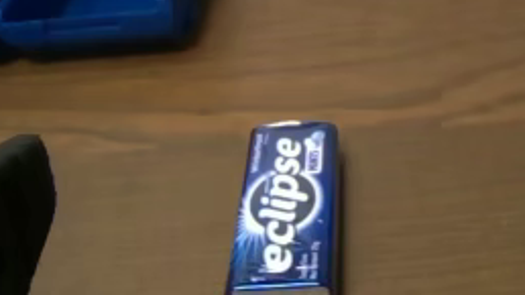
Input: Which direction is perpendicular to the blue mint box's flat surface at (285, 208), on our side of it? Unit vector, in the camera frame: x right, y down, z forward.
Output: [-0.14, -0.66, -0.74]
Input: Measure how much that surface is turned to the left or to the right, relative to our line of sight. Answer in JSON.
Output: {"direction": "left", "degrees": 9}
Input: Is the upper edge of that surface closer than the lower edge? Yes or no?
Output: no
